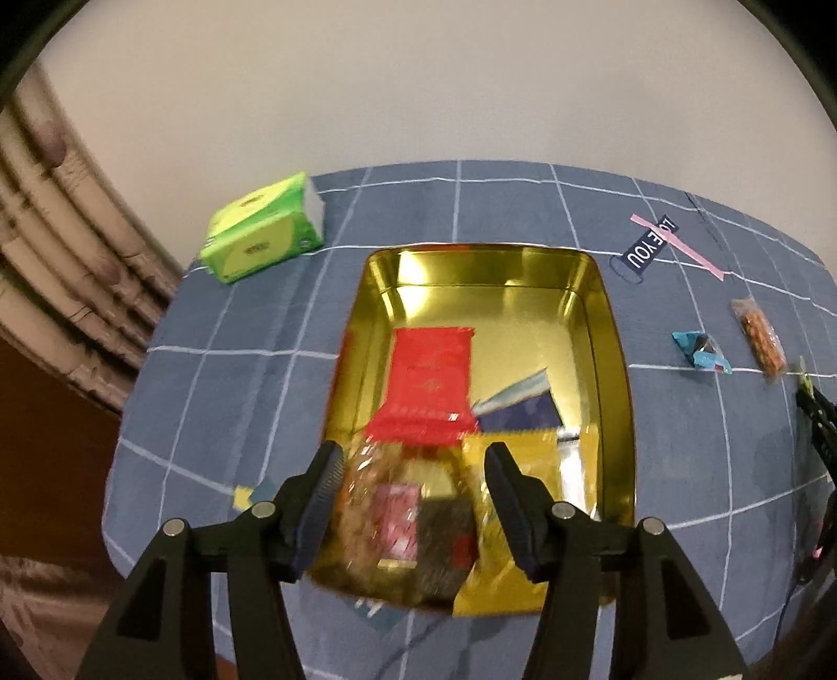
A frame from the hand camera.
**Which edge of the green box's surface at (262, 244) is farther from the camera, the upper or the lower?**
The lower edge

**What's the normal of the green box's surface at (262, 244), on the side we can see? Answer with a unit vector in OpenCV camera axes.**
x=0.21, y=0.80, z=-0.55

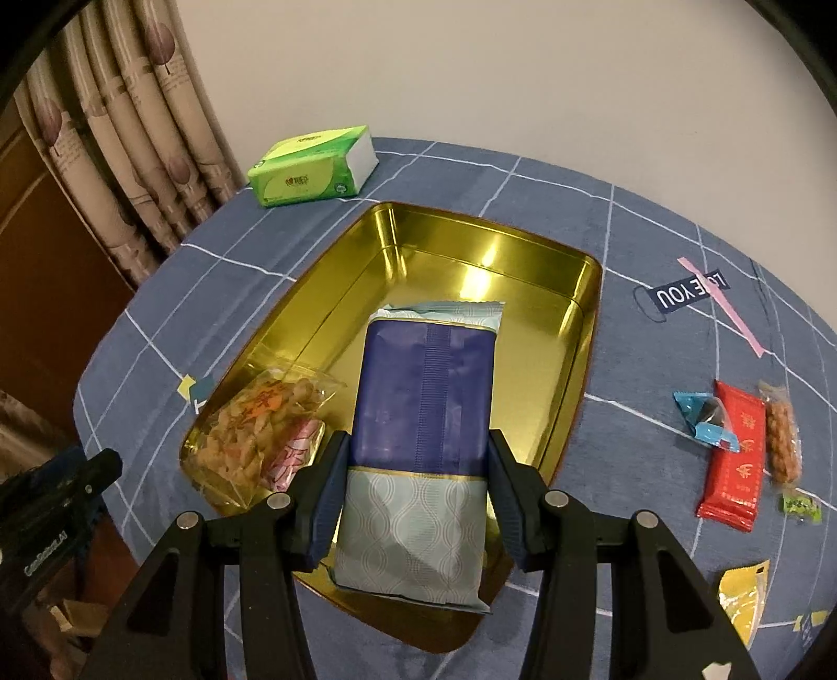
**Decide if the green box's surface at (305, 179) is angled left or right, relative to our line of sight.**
Left

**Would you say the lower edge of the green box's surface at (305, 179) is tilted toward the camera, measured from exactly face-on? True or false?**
False

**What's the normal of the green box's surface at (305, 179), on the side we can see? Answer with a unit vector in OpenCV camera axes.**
x=-0.15, y=0.83, z=-0.54

